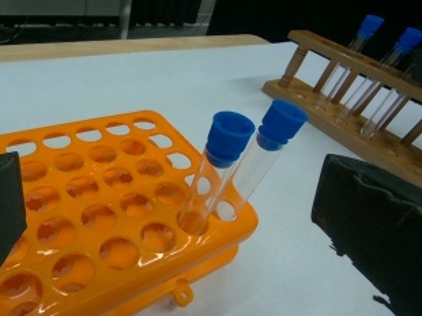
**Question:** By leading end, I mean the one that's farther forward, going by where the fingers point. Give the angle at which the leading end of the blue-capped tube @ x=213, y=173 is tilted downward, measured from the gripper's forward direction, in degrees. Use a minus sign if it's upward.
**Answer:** 62

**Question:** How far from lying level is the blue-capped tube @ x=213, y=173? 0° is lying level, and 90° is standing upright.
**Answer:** 85°

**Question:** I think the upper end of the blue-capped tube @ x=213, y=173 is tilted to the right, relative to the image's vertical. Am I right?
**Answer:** Yes

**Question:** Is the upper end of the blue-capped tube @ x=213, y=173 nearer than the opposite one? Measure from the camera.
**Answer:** Yes

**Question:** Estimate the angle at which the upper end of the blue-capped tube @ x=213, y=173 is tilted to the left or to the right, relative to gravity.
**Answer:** Left by 1°

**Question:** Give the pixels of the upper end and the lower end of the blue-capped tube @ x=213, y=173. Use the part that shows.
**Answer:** x=239, y=113 and x=187, y=233

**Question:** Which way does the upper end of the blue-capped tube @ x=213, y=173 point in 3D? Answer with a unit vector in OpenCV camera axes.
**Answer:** [0.27, -0.69, -0.67]

